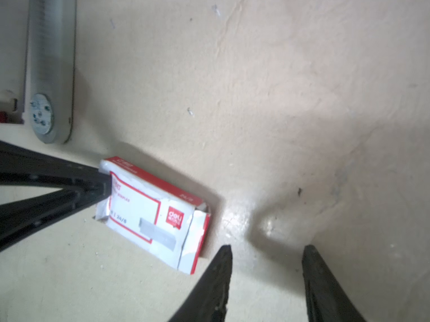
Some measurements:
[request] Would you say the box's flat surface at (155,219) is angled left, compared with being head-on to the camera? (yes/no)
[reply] yes
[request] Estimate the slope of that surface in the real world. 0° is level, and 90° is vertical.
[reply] 2°
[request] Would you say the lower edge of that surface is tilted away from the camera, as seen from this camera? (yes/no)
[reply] yes
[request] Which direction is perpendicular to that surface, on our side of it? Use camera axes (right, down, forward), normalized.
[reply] [-0.50, 0.13, -0.85]
